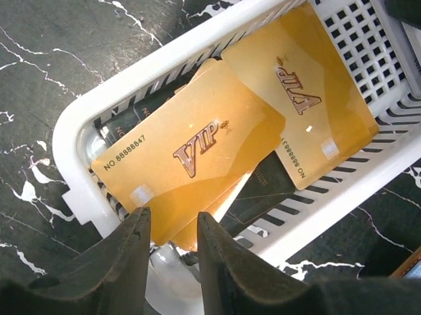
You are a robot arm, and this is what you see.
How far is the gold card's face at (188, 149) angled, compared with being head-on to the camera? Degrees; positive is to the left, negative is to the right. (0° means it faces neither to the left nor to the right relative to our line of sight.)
-14
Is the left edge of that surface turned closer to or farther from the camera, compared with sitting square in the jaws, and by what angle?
Closer by 12°.
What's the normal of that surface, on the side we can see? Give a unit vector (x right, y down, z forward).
(0.31, -0.07, -0.95)
